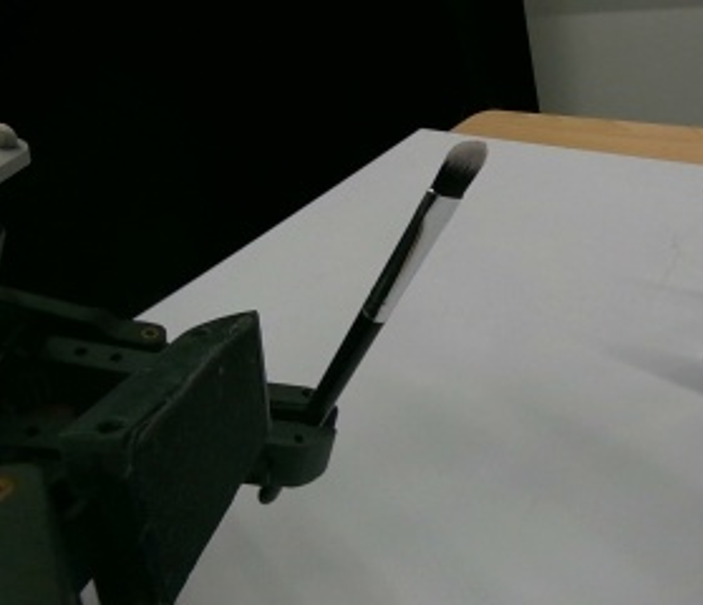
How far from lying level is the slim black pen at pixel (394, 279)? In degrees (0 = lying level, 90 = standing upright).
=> 45°
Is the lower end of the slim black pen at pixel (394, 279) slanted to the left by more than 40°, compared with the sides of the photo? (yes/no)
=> no
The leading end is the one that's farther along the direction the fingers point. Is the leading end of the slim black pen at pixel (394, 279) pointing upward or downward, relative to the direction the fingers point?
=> downward
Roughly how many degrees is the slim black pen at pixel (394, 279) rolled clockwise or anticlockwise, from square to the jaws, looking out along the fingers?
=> clockwise by 30°
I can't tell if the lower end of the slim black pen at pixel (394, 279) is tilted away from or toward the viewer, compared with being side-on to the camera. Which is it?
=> away from the viewer
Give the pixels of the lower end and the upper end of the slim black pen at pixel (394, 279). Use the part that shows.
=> (309, 421) and (478, 139)
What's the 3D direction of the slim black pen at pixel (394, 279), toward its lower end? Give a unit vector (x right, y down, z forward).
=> [-0.38, 0.69, 0.62]
